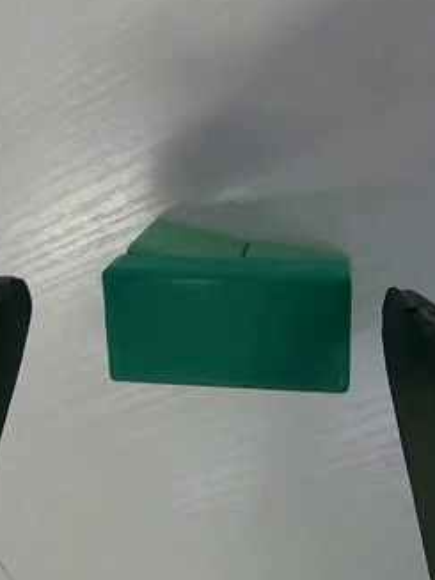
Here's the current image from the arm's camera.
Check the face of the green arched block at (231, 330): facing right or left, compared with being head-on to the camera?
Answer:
left
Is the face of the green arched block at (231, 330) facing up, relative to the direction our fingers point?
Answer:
yep
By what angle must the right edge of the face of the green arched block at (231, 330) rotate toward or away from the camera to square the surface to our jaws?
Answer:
turn it away from the camera by 7 deg
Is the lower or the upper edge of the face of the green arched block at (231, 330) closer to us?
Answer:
upper
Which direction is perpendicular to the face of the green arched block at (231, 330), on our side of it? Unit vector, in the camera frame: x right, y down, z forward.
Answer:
[-0.15, 0.32, -0.94]
